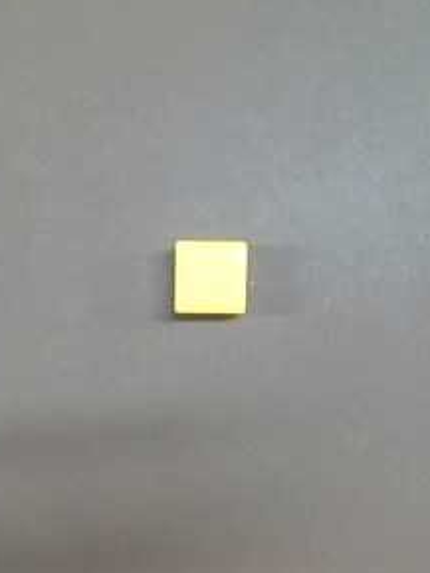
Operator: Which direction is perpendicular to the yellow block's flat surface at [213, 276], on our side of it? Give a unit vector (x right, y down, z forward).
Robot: [-0.05, 0.04, -1.00]
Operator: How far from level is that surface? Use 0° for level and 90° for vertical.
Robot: 3 deg
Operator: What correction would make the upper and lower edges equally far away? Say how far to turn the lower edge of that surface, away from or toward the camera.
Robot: turn it toward the camera by 2 deg
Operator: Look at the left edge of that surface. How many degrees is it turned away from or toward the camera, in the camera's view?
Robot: away from the camera by 3 deg
